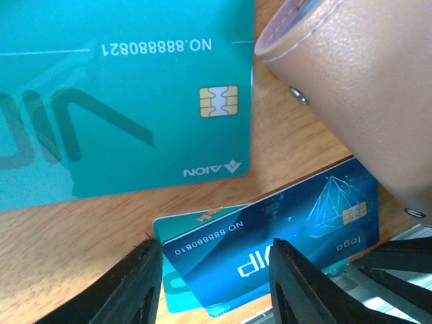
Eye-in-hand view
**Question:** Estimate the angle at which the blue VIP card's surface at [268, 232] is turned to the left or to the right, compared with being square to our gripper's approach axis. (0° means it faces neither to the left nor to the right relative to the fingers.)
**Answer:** 14 deg right

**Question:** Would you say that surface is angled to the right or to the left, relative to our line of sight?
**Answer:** Right

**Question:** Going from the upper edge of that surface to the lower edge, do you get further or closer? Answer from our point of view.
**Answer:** Further

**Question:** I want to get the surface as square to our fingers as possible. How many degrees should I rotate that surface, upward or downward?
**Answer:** Turn it 1 deg up

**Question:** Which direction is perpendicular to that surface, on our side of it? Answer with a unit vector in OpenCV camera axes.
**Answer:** x=0.23, y=0.45, z=-0.86

